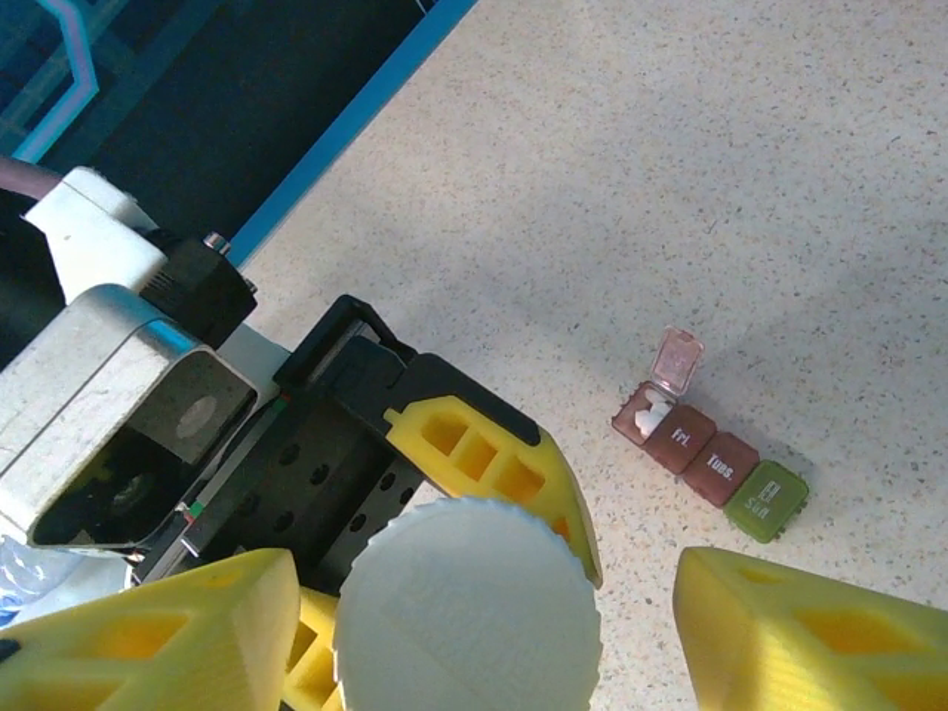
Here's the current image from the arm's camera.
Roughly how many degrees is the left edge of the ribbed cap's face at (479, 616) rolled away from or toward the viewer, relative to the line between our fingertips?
0°
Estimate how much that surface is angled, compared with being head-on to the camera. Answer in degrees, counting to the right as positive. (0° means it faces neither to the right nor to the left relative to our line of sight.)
0
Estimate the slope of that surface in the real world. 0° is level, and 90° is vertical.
28°
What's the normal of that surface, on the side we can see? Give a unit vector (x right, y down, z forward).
(-0.02, -0.31, -0.95)
